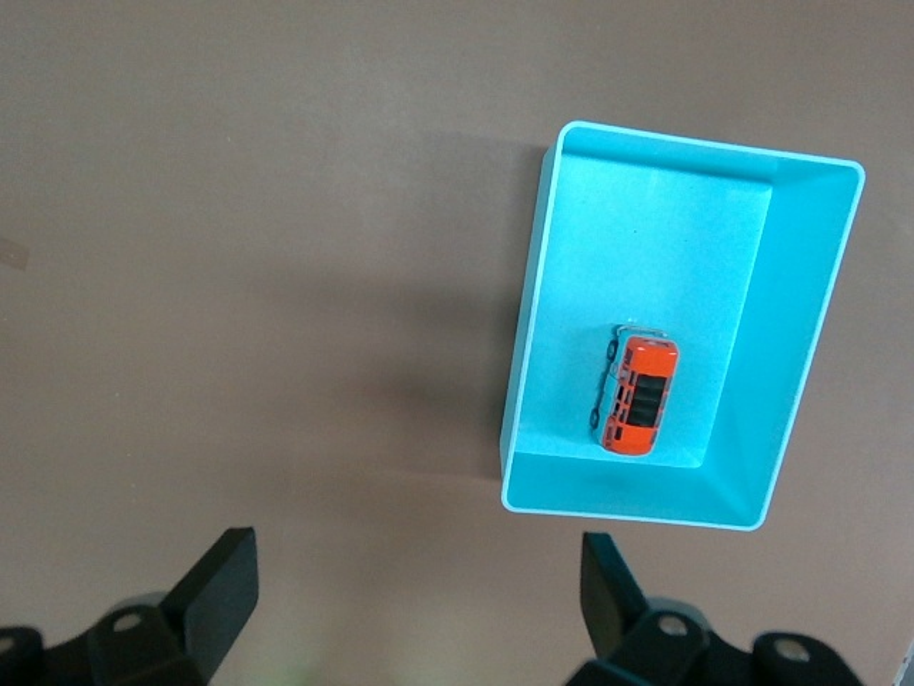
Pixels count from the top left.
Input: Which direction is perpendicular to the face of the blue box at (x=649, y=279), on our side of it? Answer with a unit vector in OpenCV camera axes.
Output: [0.02, 0.23, -0.97]
